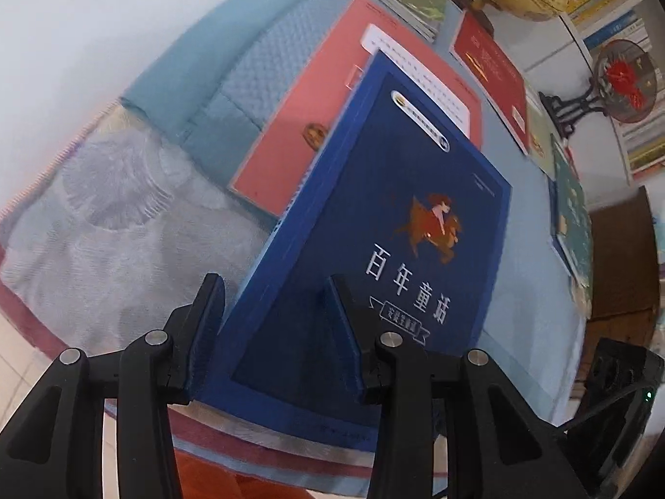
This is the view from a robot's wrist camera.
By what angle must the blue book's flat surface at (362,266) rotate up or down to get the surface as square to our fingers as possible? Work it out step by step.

Normal (right, down, forward): [0.49, -0.10, -0.87]
Fingers: [-0.19, -0.40, 0.89]
Result: turn it 30° down

